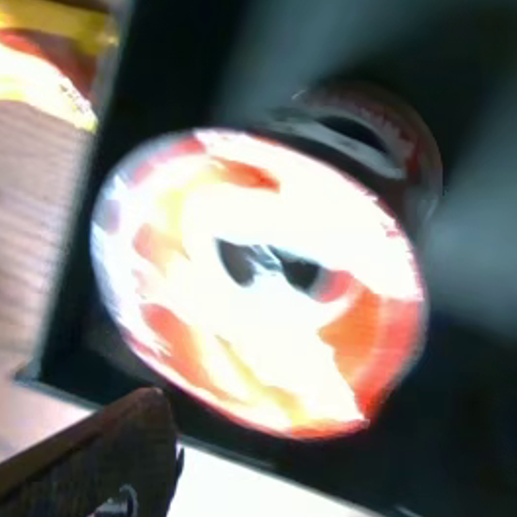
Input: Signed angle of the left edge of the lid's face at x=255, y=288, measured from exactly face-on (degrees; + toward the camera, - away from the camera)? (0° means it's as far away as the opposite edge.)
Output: -25
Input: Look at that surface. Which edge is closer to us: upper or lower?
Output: The upper edge
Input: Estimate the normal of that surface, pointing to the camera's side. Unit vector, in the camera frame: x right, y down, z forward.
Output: x=-0.39, y=0.34, z=-0.86
